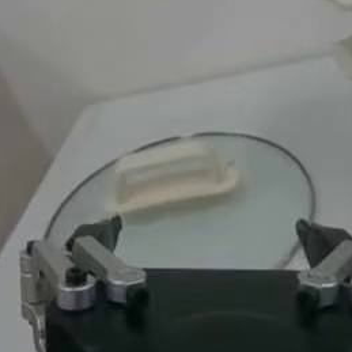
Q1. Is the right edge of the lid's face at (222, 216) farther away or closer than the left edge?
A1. Closer.

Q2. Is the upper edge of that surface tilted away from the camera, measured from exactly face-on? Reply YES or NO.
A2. YES

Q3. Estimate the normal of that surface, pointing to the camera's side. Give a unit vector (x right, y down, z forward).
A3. [-0.25, -0.79, -0.55]

